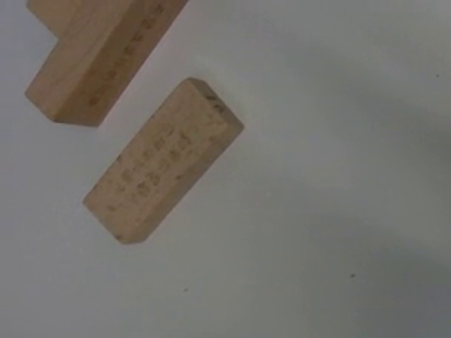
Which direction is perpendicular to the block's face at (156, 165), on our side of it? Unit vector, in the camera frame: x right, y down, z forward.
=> (-0.50, 0.02, -0.87)
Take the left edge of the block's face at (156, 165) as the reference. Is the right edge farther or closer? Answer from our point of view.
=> closer
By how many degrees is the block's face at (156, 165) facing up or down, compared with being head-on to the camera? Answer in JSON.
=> {"direction": "down", "degrees": 2}
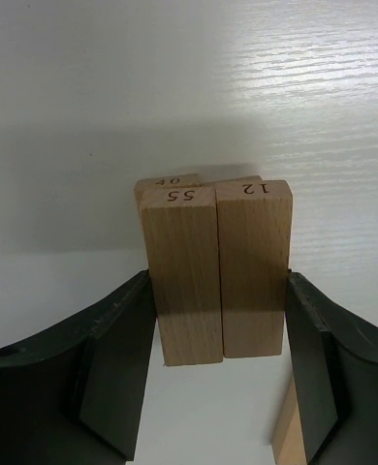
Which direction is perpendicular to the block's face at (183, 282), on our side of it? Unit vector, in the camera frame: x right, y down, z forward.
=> (-0.06, 0.47, -0.88)
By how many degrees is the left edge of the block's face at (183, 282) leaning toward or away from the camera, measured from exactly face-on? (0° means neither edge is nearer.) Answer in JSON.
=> {"direction": "away", "degrees": 5}
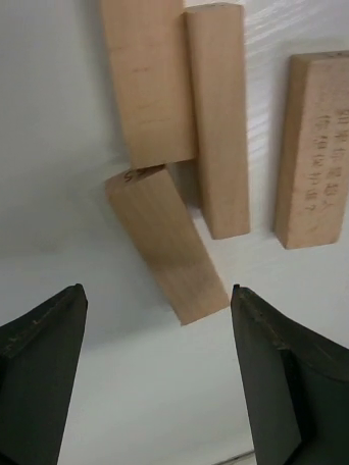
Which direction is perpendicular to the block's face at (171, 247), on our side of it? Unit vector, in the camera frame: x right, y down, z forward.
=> (0.15, 0.52, -0.84)
